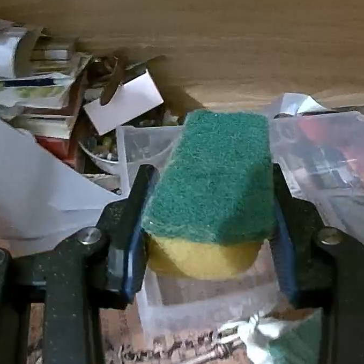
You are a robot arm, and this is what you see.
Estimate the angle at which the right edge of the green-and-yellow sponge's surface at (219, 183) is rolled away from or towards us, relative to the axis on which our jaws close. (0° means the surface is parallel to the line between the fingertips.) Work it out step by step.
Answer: Normal (right, down, forward): (-0.03, -0.72, -0.70)
Line between the fingertips: (1.00, 0.01, -0.07)
Result: 0°
